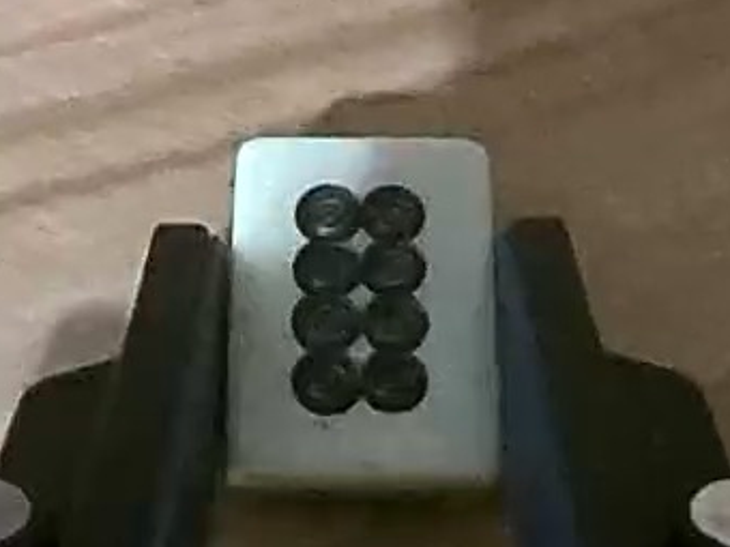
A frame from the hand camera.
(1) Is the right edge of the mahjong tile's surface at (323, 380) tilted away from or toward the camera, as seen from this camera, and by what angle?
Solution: Away from the camera by 2°
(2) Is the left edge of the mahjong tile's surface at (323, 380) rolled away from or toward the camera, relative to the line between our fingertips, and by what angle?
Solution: Toward the camera by 3°
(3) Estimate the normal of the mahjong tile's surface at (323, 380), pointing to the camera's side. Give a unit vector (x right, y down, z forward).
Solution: [0.06, -0.22, -0.97]
